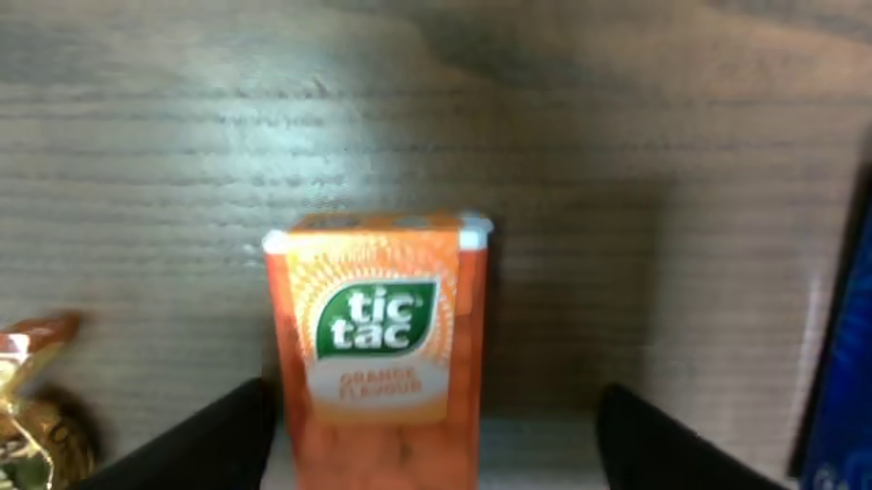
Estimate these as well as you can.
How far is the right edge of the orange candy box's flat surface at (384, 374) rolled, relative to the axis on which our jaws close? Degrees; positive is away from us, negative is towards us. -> 7
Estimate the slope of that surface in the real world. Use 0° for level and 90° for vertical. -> 1°.
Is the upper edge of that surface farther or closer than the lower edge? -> Closer.
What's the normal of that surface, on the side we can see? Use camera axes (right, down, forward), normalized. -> (0.08, 0.28, -0.96)
